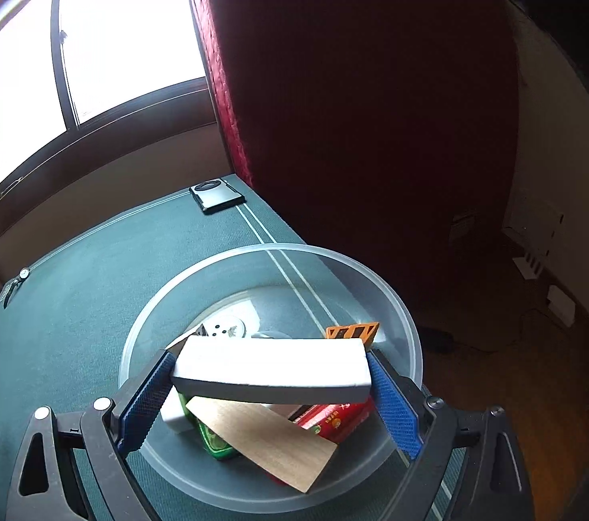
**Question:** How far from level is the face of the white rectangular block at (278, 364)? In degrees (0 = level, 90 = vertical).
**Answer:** 9°

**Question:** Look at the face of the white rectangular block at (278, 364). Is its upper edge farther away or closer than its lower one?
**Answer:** farther away

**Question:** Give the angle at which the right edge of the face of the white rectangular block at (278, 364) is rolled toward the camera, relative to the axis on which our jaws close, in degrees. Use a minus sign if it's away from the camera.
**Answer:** 4

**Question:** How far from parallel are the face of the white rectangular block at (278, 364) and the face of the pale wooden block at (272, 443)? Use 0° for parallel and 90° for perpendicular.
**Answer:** 8°

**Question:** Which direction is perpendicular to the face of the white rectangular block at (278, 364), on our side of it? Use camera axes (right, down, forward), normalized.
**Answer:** x=-0.01, y=-0.87, z=-0.50

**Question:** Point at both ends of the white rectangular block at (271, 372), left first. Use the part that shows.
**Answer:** (172, 364) and (370, 369)

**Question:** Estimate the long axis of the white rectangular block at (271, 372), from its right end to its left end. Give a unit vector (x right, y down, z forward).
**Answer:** x=-1.00, y=0.01, z=0.00

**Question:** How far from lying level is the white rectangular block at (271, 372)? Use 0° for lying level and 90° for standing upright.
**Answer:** 3°

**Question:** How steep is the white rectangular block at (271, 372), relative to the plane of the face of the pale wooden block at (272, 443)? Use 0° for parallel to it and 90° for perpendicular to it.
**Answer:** 8°

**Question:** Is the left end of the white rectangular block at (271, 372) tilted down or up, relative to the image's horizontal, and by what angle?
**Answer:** up by 1°

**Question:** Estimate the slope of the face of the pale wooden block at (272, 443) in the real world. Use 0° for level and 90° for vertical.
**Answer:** 10°

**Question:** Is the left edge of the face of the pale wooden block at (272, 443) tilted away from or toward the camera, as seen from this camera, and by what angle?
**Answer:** away by 12°

